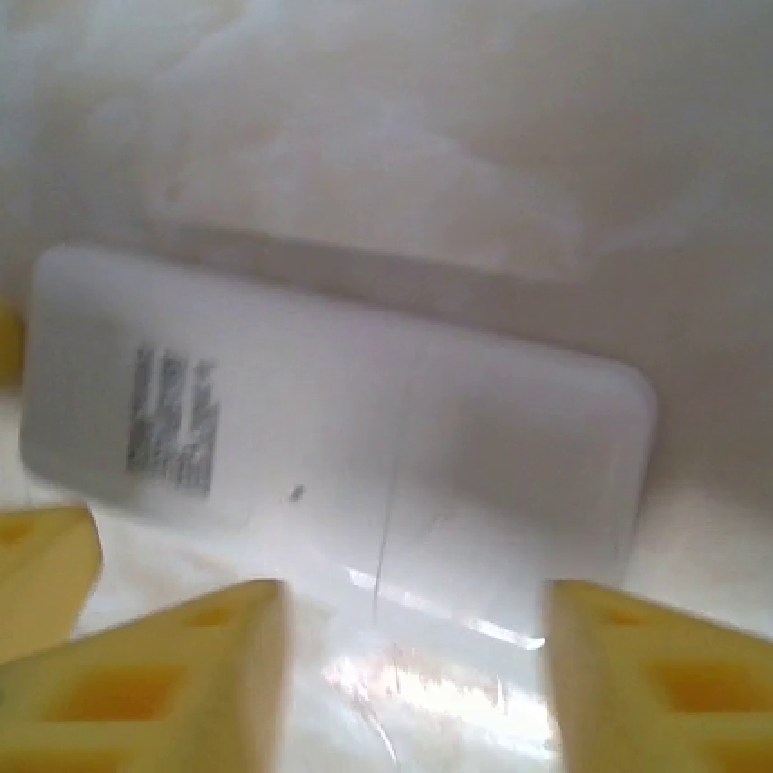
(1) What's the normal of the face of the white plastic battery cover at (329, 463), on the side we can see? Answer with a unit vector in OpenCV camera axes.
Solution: (-0.45, 0.11, -0.88)
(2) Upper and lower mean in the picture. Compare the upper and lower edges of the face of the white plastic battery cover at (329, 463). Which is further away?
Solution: The lower edge
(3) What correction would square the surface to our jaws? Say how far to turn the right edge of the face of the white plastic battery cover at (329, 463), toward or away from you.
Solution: Turn it away from me by 25 deg
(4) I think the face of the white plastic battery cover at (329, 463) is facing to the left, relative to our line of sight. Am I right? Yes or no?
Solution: Yes
